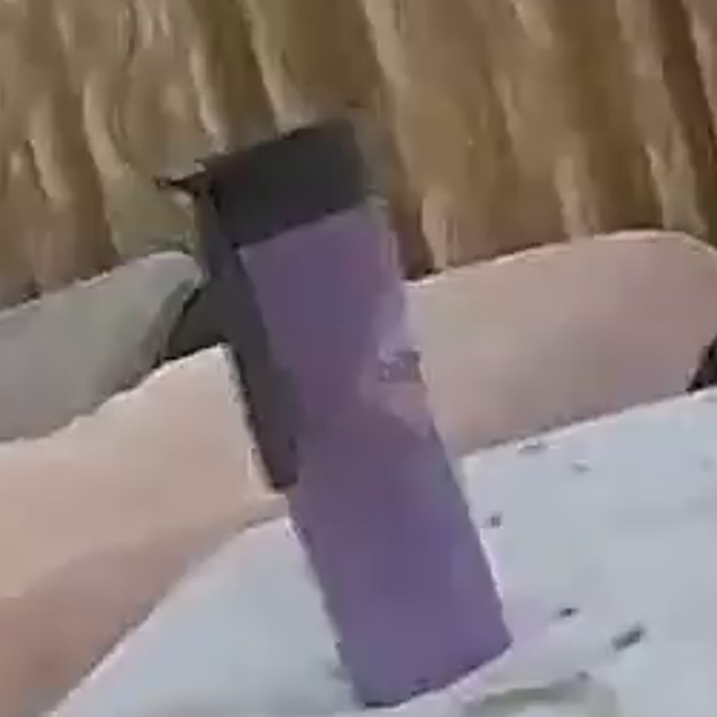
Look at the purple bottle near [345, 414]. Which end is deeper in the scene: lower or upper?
lower

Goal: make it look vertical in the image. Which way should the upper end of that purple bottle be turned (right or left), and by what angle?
turn it right by 17 degrees

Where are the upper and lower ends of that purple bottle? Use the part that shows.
[270, 136] and [436, 688]

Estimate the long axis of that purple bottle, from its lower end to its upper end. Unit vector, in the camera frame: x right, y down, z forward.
(-0.31, -0.94, -0.13)

